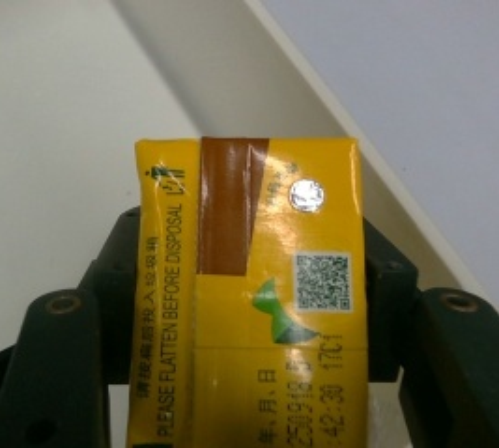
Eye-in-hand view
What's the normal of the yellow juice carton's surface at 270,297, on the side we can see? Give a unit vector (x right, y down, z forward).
x=0.07, y=-0.23, z=-0.97
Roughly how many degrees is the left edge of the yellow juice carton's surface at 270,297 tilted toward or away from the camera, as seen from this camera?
toward the camera by 7°
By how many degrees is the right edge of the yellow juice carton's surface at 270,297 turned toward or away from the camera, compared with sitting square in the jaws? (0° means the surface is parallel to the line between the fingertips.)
toward the camera by 1°
